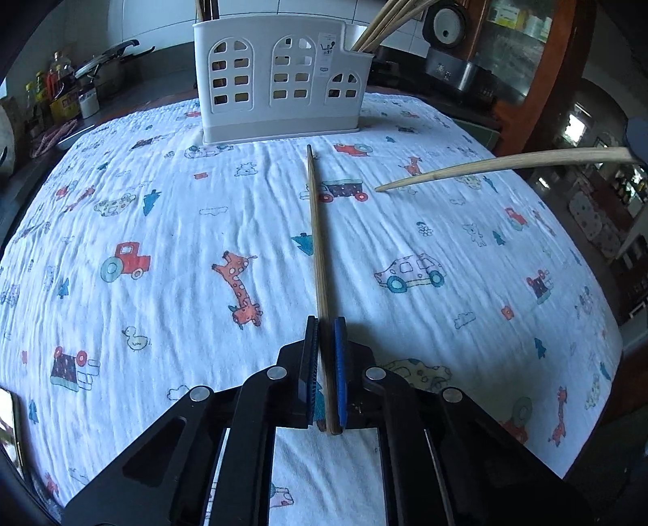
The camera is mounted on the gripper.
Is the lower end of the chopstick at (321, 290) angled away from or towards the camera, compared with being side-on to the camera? Towards
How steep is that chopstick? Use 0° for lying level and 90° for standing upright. 1°
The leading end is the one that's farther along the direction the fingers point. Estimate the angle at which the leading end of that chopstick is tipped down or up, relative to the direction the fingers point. Up by 40°
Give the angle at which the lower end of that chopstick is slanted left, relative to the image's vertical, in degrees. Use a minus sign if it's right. -5
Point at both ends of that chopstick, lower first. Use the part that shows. (334, 434) and (310, 144)
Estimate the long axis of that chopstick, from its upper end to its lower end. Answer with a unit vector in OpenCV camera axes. [0.08, 0.82, -0.57]
